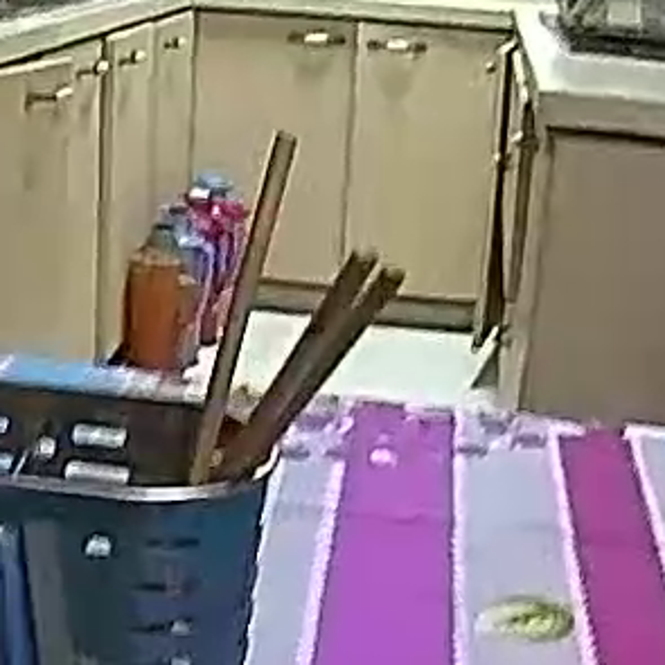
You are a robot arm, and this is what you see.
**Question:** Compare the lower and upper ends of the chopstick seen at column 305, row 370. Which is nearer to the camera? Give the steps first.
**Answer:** Ends: upper column 382, row 258; lower column 226, row 481
Axis, lower to upper (right, down, forward): (0.49, -0.70, -0.52)
Result: the upper end

